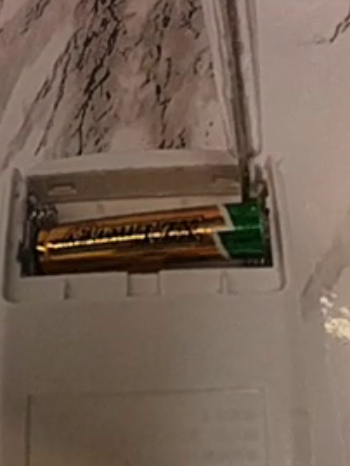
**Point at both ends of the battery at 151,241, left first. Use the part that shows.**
34,251 and 269,235

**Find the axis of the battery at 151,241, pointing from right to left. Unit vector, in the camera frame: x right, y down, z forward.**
x=-0.99, y=0.07, z=0.14

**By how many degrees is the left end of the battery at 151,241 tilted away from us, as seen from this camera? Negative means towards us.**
11

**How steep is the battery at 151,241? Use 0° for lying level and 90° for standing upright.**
13°

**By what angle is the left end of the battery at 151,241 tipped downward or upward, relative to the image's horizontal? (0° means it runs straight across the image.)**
downward by 4°

